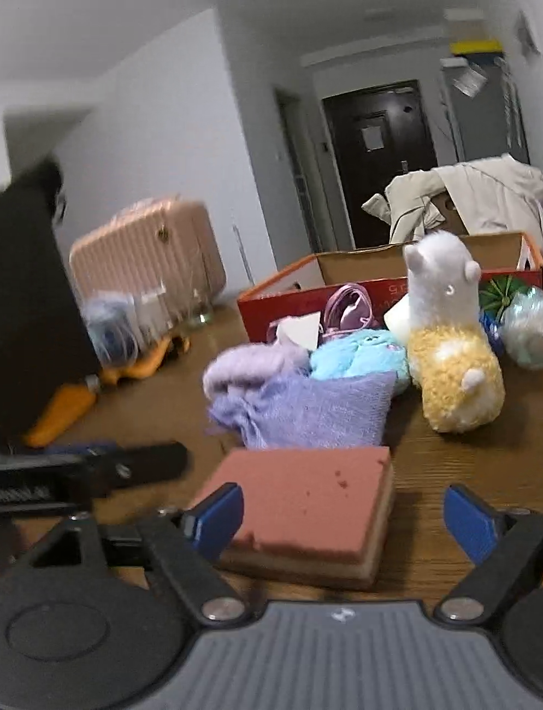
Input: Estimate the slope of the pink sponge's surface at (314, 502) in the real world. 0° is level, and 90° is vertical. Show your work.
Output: Normal (right, down, forward): [-0.28, -0.87, -0.40]
Up: [-0.29, -0.90, -0.34]
Result: 4°
